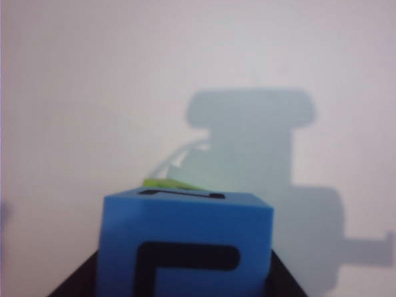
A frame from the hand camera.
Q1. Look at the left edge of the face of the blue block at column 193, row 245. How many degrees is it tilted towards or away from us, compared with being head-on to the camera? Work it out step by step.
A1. Normal (right, down, forward): (-0.02, -0.10, -1.00)
Result: 2° away

